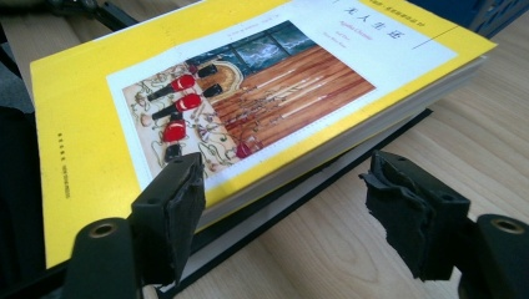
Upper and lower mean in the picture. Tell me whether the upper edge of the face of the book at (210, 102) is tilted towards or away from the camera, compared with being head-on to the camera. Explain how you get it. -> Normal (right, down, forward): [-0.07, -0.52, -0.85]
Result: away
